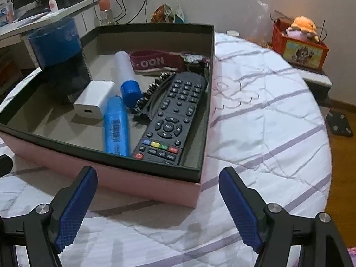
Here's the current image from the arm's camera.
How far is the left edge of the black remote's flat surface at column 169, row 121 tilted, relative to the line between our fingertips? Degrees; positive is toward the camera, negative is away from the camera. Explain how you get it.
Normal (right, down, forward): [0.01, -0.60, -0.80]
Line between the fingertips: [0.99, 0.00, 0.11]
Result: -4

